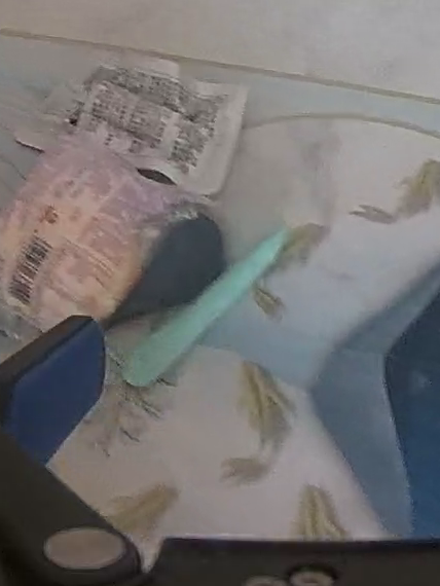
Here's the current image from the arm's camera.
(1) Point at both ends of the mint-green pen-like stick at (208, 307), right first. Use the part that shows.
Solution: (290, 232) and (126, 382)
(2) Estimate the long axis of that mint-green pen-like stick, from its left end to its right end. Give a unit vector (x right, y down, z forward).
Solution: [0.68, -0.62, 0.39]
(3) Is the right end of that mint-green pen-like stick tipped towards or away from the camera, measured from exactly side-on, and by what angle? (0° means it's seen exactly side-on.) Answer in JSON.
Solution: {"direction": "away", "degrees": 22}
